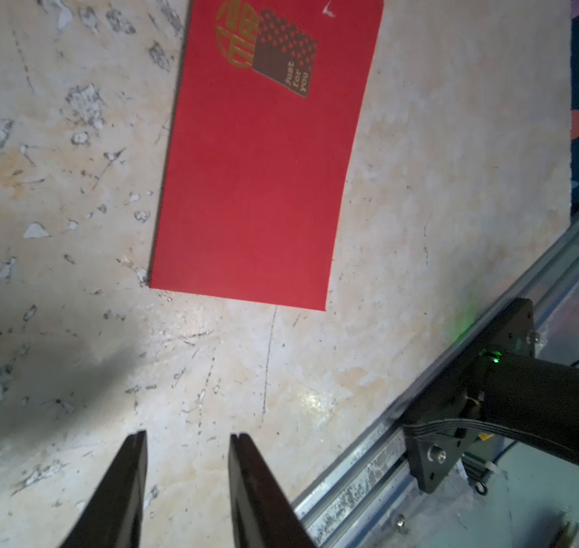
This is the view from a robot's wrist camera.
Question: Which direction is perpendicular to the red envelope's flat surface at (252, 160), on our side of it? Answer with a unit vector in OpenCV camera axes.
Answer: [0.69, 0.09, -0.72]

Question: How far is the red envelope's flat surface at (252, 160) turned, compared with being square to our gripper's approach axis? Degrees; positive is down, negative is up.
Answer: -21

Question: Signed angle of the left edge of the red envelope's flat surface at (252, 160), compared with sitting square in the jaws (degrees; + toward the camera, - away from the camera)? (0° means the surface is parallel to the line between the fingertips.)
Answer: 27

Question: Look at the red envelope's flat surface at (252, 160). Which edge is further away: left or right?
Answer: Right

